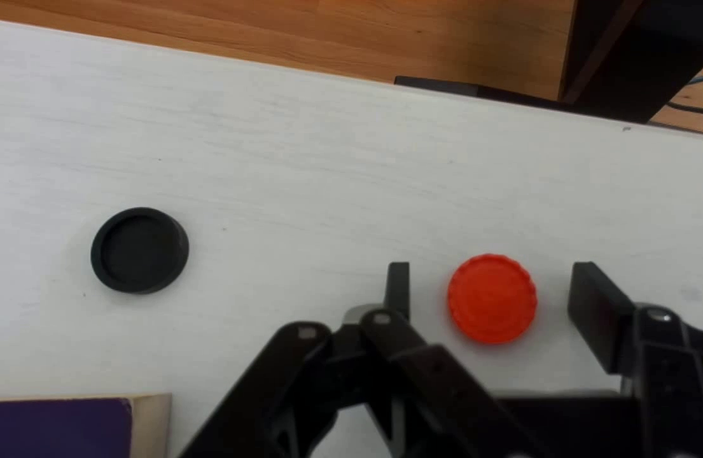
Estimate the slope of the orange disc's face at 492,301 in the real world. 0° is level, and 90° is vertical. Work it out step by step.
Normal (right, down, forward): [-0.12, -0.26, -0.96]
Up: [-0.11, -0.26, -0.96]
Result: 1°.

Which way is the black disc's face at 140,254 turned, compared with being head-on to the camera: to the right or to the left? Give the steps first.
Normal (right, down, forward): [-0.08, -0.25, -0.97]
Result: To the left.

